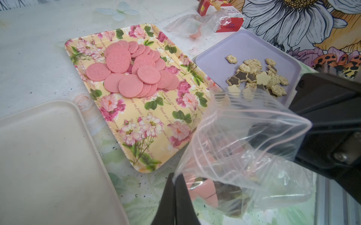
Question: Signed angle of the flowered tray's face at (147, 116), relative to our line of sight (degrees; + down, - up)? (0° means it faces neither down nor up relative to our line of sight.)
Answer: -29

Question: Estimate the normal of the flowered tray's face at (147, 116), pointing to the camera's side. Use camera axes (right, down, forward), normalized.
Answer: (0.21, -0.51, -0.83)

